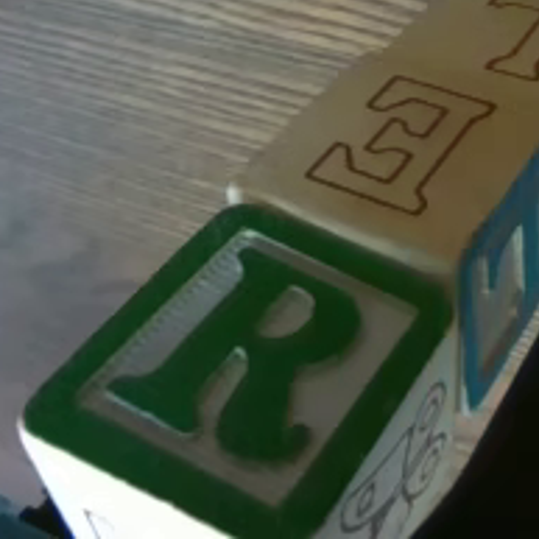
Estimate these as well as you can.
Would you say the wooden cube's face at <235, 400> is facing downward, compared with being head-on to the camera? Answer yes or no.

no

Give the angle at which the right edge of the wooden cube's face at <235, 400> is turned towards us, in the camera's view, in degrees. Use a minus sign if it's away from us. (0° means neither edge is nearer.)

11

